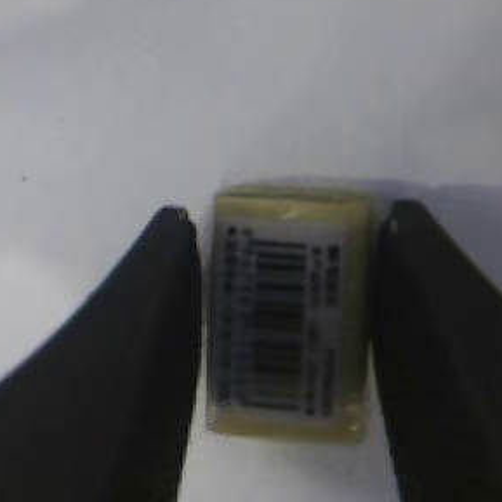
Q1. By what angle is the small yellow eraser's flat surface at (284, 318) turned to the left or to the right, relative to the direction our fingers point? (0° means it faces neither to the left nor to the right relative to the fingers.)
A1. Left by 10°

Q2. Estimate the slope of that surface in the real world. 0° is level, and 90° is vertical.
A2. 3°

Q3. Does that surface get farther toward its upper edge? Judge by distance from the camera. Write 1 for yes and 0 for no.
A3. 0

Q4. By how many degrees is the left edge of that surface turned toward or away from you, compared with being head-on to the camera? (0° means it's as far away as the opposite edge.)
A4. Away by 8°

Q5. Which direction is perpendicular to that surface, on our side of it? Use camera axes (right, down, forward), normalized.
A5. [-0.17, 0.18, -0.97]

